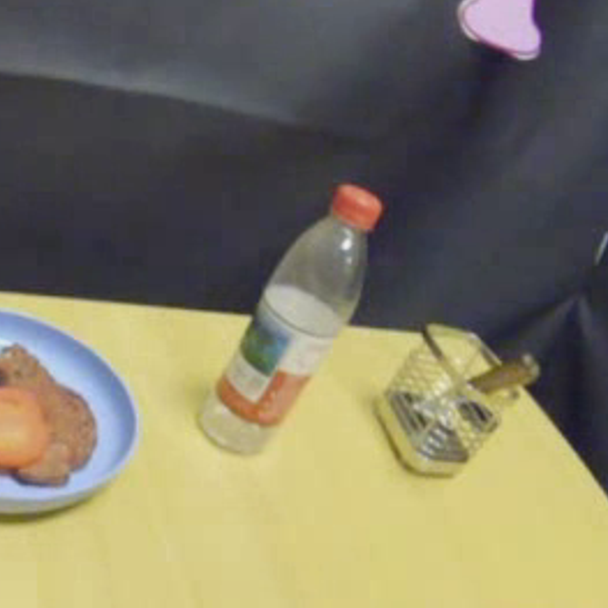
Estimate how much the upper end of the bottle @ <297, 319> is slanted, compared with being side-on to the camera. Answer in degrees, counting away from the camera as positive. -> -18
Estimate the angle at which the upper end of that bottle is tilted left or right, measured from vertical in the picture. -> 29° right.
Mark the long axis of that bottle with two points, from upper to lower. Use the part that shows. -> <362, 188> and <219, 445>
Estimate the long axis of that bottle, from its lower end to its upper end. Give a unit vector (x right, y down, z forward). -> (0.45, -0.85, -0.27)
